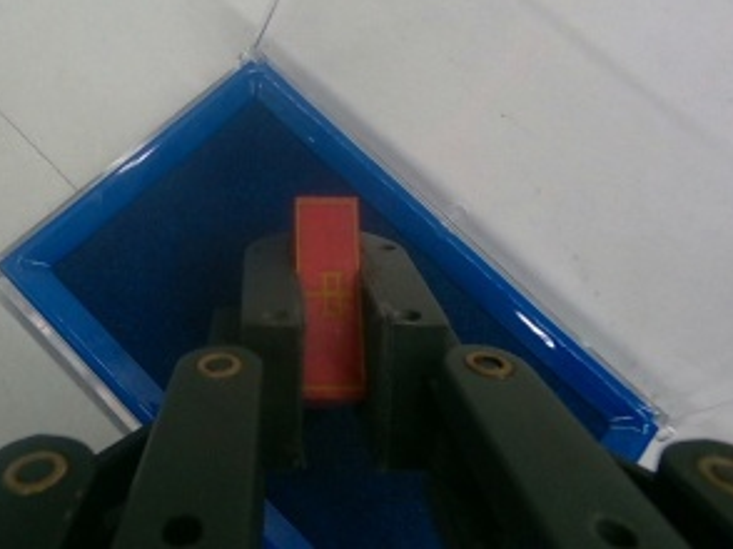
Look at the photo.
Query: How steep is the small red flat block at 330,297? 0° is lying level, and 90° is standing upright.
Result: 1°
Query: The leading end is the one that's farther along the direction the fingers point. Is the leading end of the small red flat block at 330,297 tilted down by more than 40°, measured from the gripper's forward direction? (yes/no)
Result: No
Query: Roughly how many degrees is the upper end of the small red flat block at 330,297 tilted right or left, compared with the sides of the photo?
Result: Left by 4°
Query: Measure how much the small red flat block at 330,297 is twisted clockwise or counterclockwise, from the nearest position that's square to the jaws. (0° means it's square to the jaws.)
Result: Counterclockwise by 3°
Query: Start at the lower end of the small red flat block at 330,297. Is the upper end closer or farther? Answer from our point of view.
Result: Farther
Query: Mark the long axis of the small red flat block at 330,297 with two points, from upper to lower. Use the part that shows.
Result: 323,196 and 337,402
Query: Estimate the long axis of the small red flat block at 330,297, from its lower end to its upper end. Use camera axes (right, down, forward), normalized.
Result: (-0.09, -0.96, 0.27)
